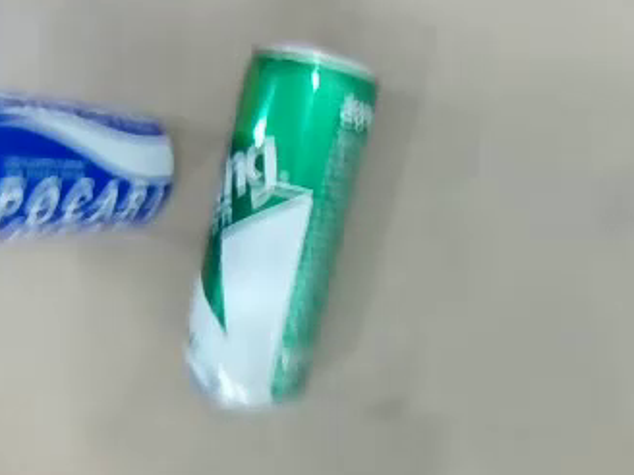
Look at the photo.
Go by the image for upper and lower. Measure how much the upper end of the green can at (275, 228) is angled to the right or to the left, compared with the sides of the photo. 15 degrees to the right
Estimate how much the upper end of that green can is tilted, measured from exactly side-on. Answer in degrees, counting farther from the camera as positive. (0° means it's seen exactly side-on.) -7
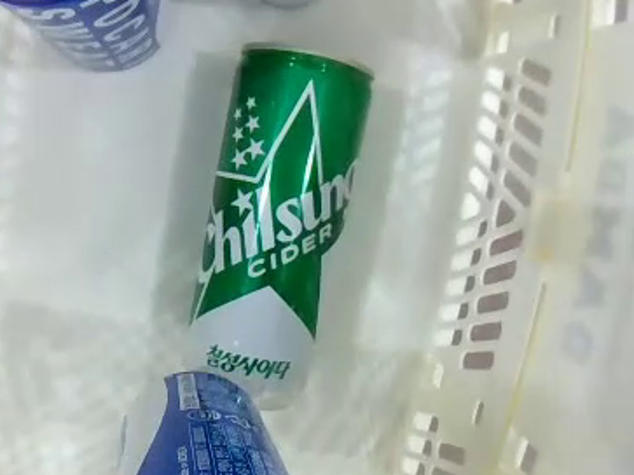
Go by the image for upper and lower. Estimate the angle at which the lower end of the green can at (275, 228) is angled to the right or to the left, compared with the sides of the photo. 11 degrees to the left
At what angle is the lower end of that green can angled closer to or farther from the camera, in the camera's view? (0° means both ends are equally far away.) 4 degrees farther from the camera
